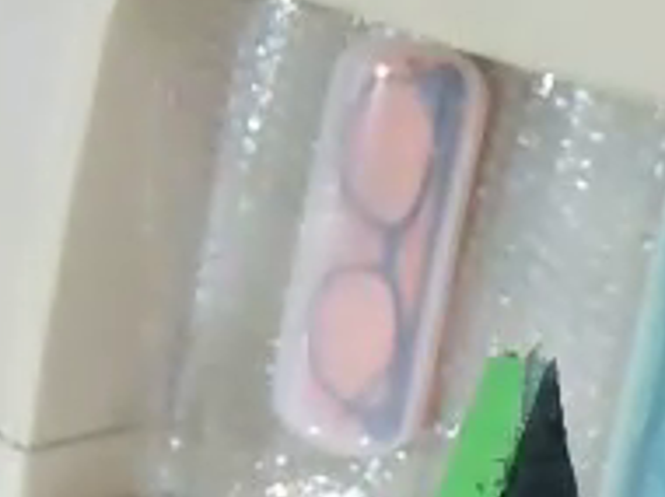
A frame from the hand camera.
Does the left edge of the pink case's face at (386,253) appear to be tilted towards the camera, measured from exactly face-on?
no
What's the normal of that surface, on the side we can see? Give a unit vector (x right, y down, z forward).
[-0.47, 0.05, -0.88]
